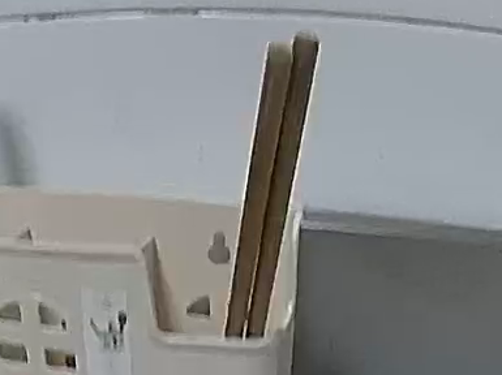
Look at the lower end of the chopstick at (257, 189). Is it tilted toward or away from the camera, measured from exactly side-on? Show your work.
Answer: Ends: lower (231, 337); upper (280, 42)
Axis, upper to lower (right, down, forward): [-0.12, 0.69, 0.71]
Result: Away
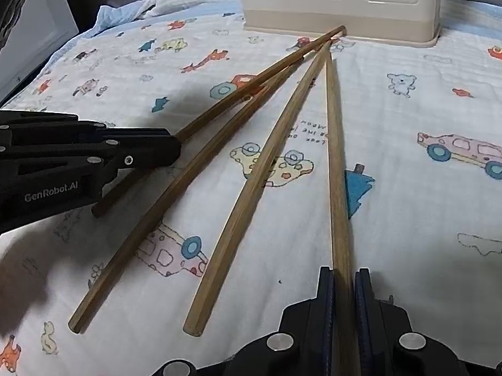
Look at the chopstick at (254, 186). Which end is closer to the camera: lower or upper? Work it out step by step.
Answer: Ends: lower (192, 335); upper (328, 42)
Axis, upper to lower (right, down, forward): [-0.36, 0.76, -0.54]
Result: Lower
